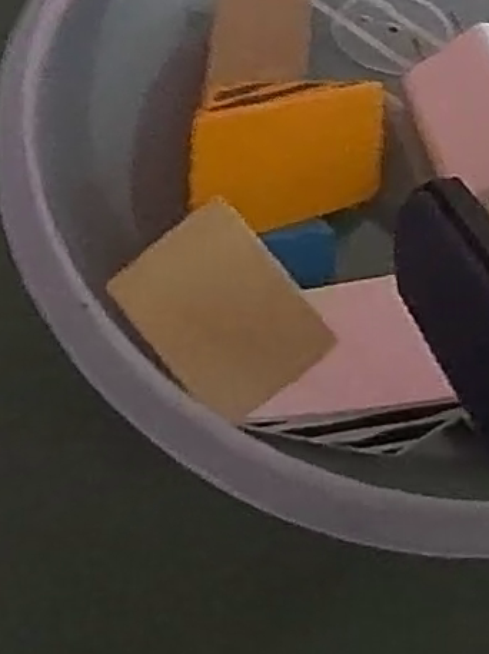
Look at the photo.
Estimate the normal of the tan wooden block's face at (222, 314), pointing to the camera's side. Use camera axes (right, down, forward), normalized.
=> [0.08, 0.05, -1.00]
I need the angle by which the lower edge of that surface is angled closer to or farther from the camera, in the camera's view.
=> 2 degrees farther
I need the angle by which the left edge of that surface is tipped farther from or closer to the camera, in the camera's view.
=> 3 degrees closer
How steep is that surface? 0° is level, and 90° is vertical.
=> 30 degrees
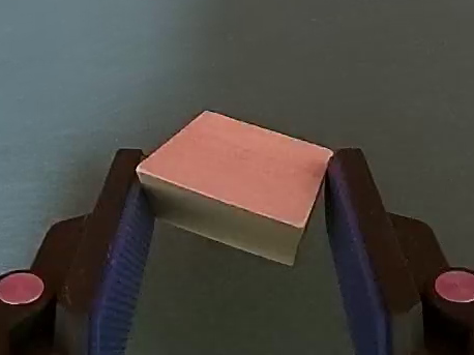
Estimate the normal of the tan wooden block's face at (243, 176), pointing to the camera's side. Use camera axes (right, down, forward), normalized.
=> [0.09, -0.77, -0.63]
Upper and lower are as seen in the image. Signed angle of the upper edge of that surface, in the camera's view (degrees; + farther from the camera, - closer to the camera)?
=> 51
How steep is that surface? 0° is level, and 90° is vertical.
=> 21 degrees
